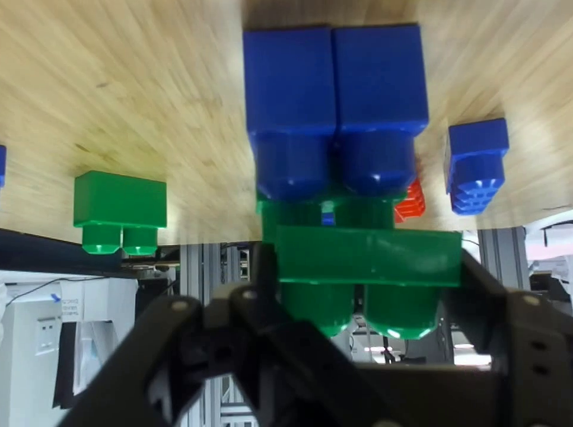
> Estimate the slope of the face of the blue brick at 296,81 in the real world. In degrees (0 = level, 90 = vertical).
88°
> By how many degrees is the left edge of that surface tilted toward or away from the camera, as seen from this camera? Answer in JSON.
{"direction": "away", "degrees": 2}
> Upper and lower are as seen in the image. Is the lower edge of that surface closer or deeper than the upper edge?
Closer
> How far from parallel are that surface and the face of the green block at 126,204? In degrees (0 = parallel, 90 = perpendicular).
48°
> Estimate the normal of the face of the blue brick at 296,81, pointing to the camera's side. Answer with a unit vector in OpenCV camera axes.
(-0.05, -0.13, -0.99)
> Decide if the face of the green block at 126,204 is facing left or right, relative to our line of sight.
Right
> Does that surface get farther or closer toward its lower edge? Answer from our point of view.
Closer
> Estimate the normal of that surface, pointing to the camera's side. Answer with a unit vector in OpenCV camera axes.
(0.71, -0.11, -0.69)
